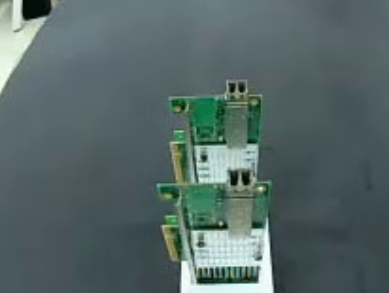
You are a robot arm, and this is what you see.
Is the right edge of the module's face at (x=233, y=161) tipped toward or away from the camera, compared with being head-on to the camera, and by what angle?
0°
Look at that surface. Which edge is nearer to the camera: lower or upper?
Upper
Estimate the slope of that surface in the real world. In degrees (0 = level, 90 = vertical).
87°
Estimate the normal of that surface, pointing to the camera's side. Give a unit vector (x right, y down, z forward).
(-0.07, 0.69, -0.72)
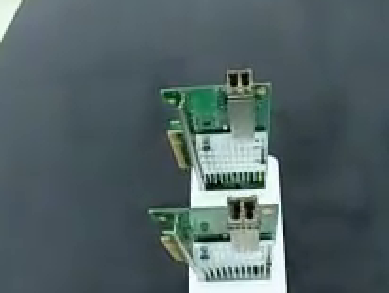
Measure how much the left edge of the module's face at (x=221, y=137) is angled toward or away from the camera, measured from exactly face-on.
4° away
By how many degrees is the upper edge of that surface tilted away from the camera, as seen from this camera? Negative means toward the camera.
-55
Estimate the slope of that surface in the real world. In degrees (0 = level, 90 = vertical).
87°
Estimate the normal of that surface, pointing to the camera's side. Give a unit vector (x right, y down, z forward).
(-0.07, 0.83, -0.56)
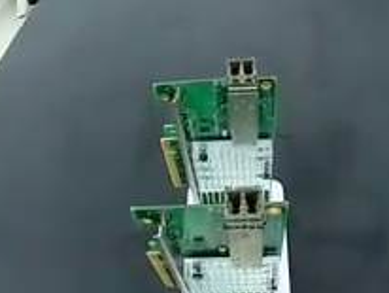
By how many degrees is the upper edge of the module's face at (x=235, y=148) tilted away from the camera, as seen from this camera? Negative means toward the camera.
-47
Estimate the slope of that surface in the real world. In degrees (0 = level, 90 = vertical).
86°
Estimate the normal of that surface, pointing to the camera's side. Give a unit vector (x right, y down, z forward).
(-0.12, 0.73, -0.67)
